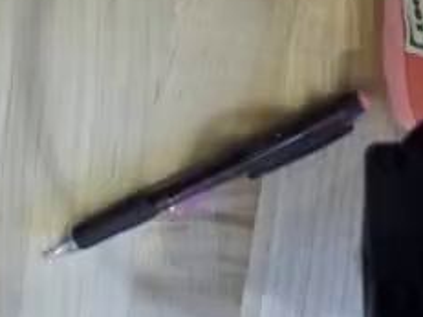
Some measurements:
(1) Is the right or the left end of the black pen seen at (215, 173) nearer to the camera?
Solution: The right end
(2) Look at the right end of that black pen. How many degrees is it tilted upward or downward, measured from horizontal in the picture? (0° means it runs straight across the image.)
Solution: 24° upward
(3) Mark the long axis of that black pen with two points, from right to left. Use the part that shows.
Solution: (367, 105) and (42, 250)
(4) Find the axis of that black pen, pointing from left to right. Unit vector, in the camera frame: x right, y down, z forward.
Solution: (0.88, -0.39, -0.28)
